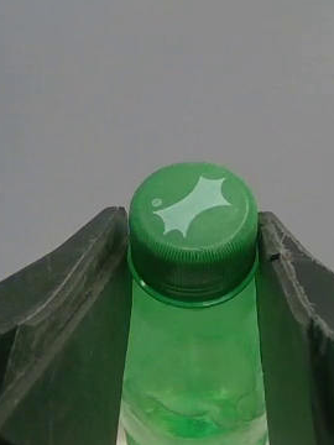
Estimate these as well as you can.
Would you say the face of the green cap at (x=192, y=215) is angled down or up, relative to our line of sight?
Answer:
Up
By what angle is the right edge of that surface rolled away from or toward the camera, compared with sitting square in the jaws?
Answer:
2° away from the camera
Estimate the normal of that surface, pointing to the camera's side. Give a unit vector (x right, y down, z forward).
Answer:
(-0.03, -0.55, -0.83)
